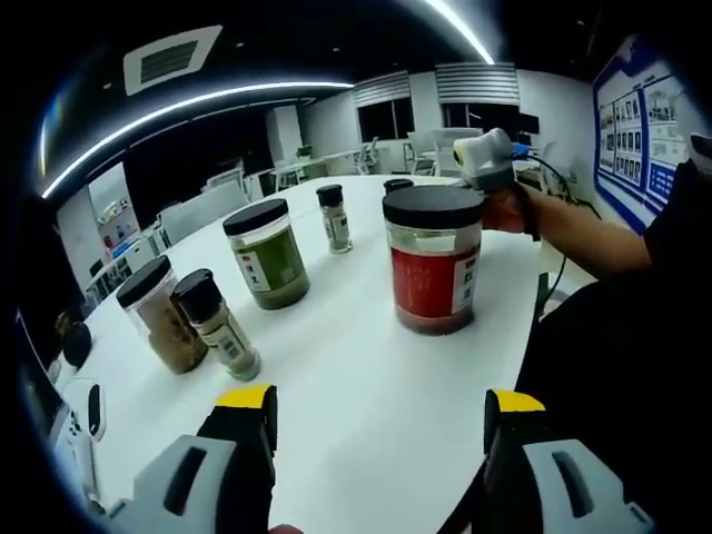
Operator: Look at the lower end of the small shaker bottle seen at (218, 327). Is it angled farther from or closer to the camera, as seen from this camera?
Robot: Farther
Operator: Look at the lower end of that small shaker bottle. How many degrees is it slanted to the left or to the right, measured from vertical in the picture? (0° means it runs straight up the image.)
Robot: 34° right
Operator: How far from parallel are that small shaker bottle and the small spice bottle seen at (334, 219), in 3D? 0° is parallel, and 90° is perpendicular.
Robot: 2°
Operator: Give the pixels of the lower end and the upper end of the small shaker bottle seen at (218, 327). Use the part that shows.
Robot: (255, 376) and (187, 274)
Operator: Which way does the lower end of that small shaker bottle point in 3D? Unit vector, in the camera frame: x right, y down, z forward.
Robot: x=0.19, y=0.85, z=0.49
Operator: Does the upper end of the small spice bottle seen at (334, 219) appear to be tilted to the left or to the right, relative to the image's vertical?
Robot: Left
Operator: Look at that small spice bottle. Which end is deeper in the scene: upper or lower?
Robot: Lower
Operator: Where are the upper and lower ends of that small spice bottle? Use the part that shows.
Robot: (327, 185) and (342, 253)
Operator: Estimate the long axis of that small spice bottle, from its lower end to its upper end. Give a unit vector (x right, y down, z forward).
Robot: x=-0.18, y=-0.84, z=-0.51
